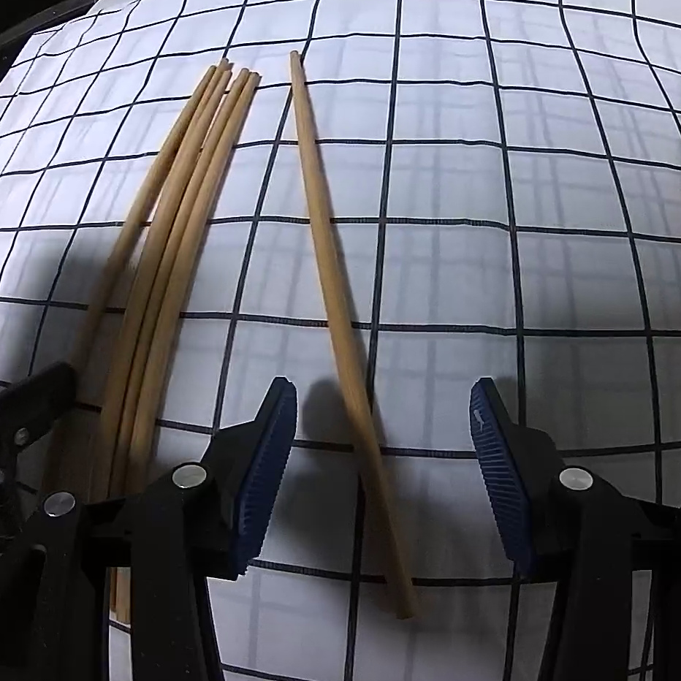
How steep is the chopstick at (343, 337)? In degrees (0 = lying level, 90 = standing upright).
0 degrees.
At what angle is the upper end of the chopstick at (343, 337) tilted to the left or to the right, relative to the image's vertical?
12 degrees to the left.
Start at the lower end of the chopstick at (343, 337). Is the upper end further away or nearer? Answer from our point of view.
Further away.
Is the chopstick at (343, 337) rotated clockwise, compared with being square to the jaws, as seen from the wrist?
No.
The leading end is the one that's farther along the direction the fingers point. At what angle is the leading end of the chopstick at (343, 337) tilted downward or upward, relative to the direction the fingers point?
50 degrees upward.
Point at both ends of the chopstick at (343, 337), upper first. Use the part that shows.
(292, 51) and (408, 617)
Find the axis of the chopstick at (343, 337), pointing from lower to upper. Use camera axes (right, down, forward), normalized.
[-0.18, -0.93, 0.33]
